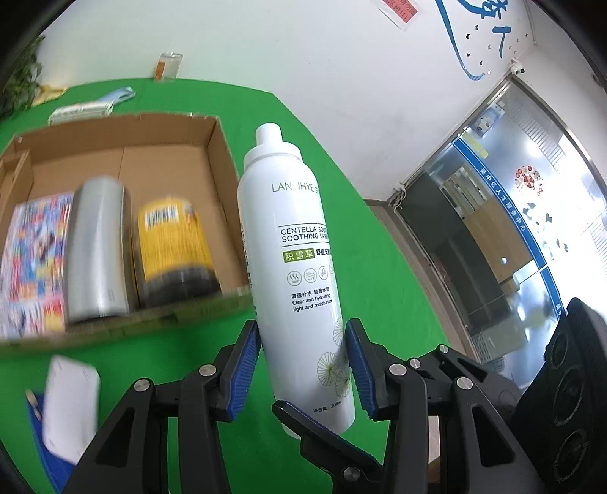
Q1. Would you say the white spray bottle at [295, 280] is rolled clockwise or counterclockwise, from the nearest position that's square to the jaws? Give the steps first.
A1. Ends: upper [266, 123]; lower [328, 436]
Axis, lower to upper (right, down, forward): [-0.19, -0.97, 0.12]
Fingers: [-0.01, -0.19, 0.98]
Result: CCW

